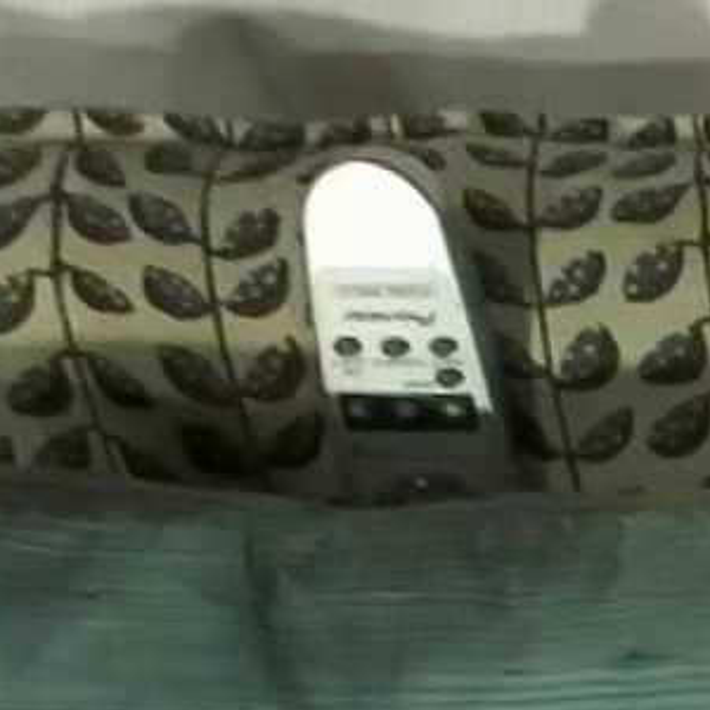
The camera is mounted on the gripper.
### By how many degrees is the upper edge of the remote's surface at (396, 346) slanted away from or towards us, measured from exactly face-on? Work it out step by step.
Normal (right, down, forward): (-0.29, 0.30, -0.91)
Result: 18° towards us

